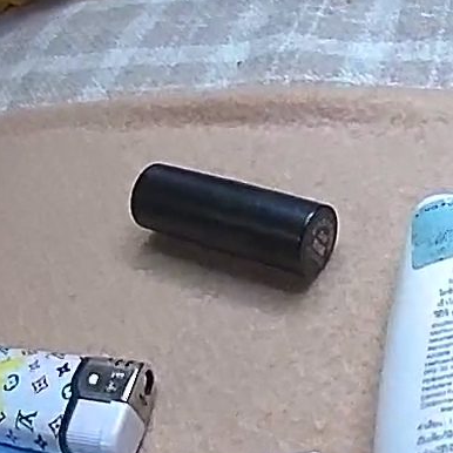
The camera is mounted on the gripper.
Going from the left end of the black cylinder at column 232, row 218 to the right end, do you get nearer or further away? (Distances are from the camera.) nearer
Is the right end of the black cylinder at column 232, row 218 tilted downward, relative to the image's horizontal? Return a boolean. true
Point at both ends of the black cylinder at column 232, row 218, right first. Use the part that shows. column 333, row 249 and column 132, row 189
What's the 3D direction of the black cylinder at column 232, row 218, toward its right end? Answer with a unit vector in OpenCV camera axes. (0.80, 0.25, -0.55)
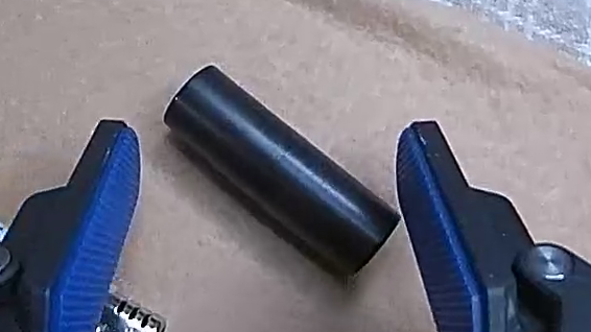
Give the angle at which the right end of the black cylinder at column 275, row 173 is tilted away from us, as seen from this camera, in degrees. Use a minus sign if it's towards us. -3
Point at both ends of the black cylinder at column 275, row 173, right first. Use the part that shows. column 373, row 254 and column 180, row 88
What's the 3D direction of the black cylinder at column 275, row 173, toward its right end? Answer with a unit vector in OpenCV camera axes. (0.75, 0.66, -0.04)
